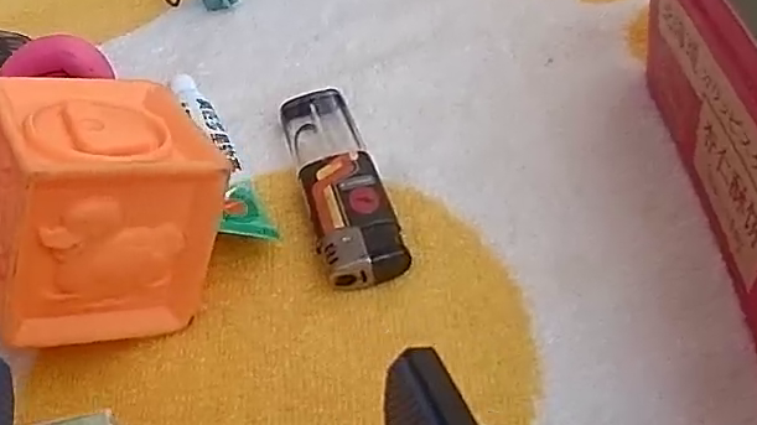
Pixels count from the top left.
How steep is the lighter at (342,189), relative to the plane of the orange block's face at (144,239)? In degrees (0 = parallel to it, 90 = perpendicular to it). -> 71°
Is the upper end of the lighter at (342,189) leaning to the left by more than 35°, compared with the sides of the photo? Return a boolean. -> false
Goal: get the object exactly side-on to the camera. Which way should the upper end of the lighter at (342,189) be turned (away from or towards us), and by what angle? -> turn it 51° towards us
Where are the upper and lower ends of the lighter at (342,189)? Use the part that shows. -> (306,92) and (376,287)
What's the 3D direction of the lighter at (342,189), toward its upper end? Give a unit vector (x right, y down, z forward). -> x=-0.25, y=-0.63, z=0.74
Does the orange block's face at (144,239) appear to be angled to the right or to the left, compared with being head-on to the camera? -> right
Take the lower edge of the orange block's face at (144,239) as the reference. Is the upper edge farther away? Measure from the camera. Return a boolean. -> false
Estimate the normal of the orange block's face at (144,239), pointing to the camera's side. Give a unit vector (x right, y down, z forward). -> x=0.55, y=0.52, z=-0.66
